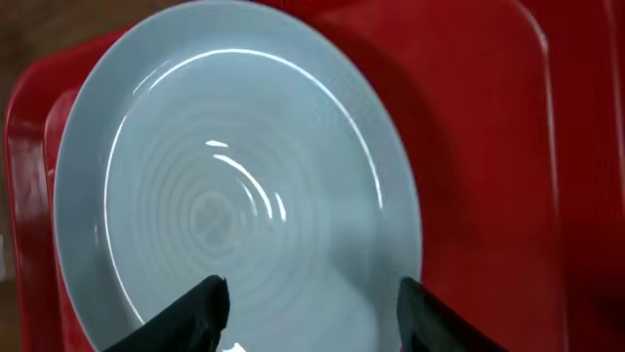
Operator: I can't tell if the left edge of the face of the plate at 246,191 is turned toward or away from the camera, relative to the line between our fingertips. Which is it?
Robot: Away.
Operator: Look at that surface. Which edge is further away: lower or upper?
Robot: Lower.
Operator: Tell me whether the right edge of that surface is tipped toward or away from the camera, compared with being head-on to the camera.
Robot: Toward.
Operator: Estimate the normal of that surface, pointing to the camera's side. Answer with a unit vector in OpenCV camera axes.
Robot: [-0.33, 0.08, -0.94]
